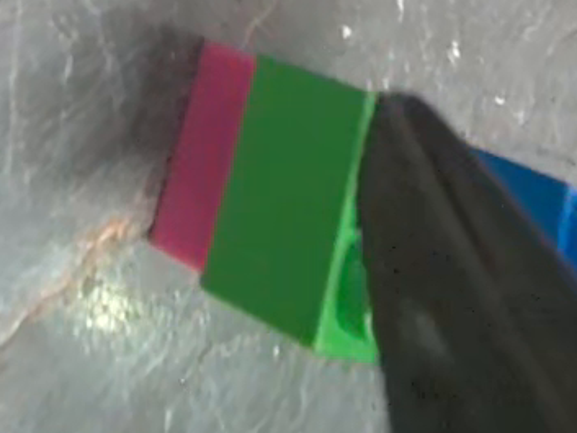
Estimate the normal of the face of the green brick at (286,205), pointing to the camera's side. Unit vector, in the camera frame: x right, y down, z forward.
[-0.44, -0.01, -0.90]
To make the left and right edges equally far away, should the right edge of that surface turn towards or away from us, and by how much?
Turn it away from us by 26 degrees
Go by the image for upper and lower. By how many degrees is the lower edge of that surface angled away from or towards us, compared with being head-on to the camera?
Towards us by 1 degree
